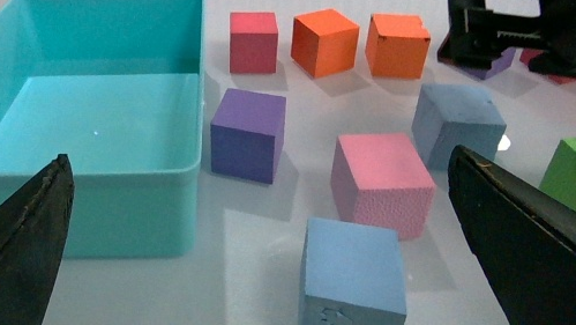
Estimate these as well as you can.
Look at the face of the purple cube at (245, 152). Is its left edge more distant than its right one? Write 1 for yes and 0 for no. 1
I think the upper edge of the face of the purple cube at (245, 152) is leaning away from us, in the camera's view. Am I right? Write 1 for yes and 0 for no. 0
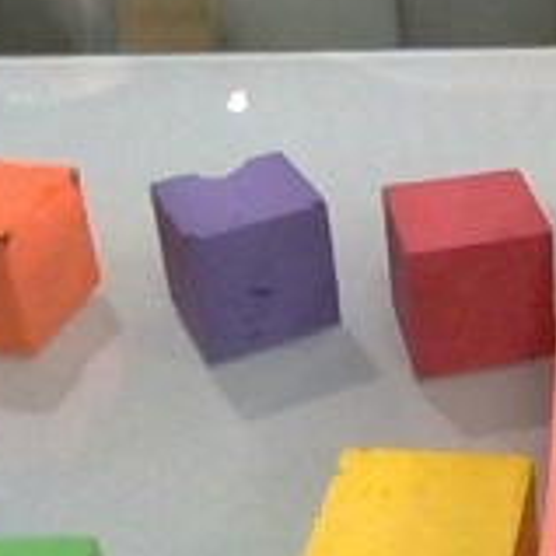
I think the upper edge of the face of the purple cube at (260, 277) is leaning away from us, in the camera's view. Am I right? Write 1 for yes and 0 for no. 0
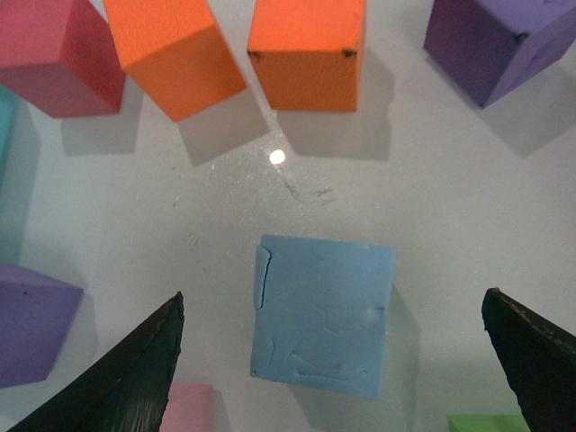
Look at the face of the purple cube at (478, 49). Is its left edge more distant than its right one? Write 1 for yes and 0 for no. 1
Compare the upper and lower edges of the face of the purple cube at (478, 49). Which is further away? the lower edge
